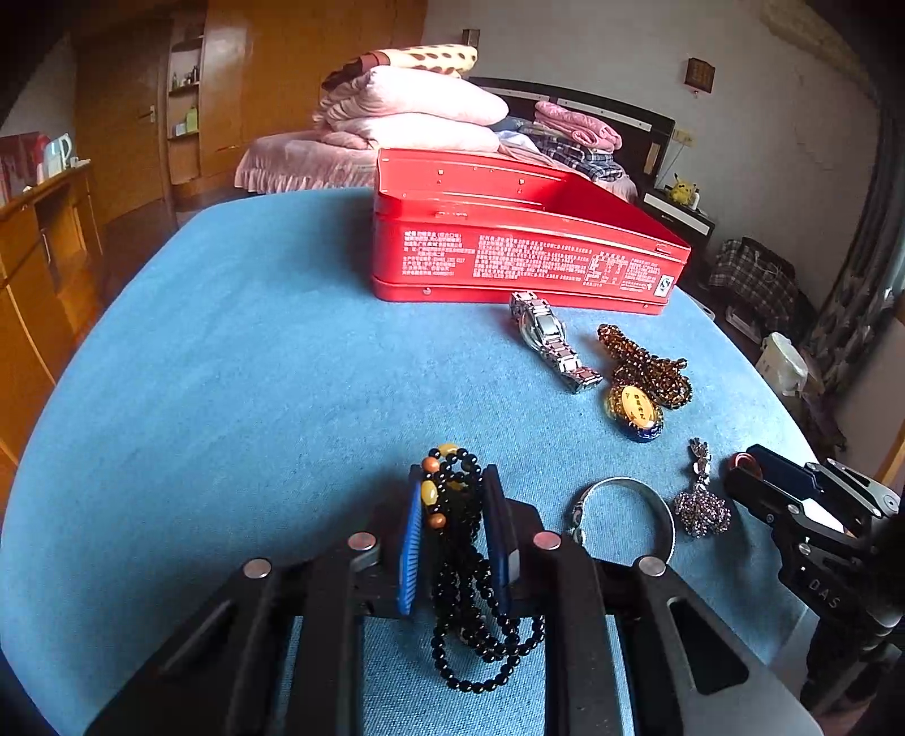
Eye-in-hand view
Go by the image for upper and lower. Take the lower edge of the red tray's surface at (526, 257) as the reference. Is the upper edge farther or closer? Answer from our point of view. closer
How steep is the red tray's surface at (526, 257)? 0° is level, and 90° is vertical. 89°
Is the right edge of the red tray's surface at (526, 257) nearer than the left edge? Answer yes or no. no
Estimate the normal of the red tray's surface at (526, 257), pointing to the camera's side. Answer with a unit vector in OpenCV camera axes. x=0.18, y=0.67, z=-0.72
